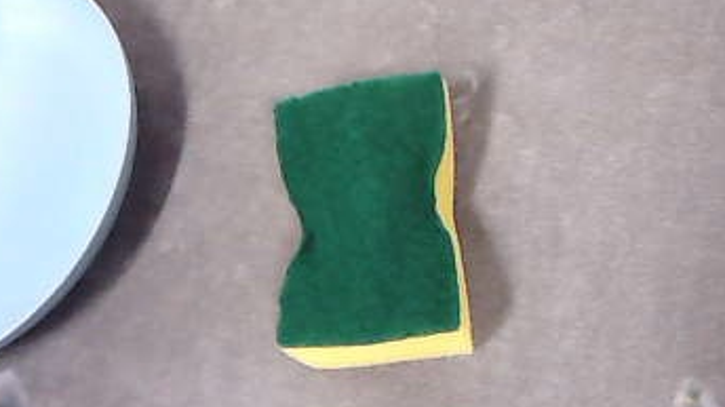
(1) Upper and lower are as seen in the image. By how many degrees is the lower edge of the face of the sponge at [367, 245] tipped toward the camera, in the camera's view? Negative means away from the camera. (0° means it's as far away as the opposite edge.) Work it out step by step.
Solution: Normal (right, down, forward): x=-0.28, y=-0.33, z=-0.90
Result: 17
